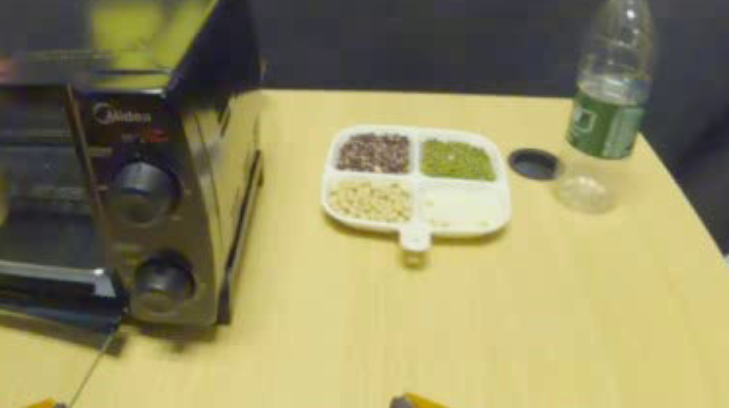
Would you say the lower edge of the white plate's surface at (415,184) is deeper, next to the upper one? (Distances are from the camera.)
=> nope
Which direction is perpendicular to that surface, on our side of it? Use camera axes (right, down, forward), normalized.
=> [0.05, -0.74, -0.67]
